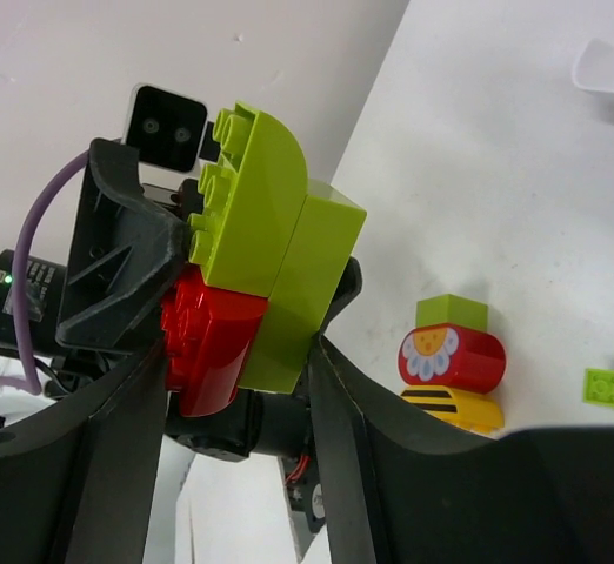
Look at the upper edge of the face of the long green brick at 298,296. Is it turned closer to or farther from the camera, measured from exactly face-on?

closer

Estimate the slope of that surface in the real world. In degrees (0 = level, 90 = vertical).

88°

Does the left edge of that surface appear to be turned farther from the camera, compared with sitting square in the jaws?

no

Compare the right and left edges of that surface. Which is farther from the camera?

right

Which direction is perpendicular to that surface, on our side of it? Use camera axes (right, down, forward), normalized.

[0.28, 0.41, -0.87]

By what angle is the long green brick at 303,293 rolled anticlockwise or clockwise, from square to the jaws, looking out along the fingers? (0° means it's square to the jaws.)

clockwise by 22°

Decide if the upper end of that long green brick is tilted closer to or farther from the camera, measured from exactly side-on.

closer

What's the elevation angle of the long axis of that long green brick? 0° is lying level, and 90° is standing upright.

1°

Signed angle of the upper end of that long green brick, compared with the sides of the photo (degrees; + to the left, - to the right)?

-22

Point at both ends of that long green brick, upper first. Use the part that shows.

344,190 and 262,395

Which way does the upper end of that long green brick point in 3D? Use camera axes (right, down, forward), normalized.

[0.35, -0.89, -0.31]

